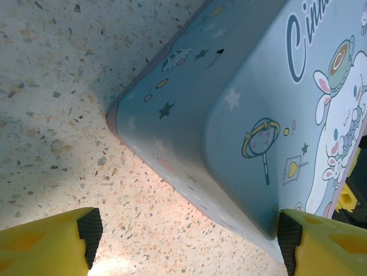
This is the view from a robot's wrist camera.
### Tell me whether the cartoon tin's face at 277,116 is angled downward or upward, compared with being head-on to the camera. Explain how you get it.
Normal (right, down, forward): [0.61, 0.16, -0.77]
Result: downward

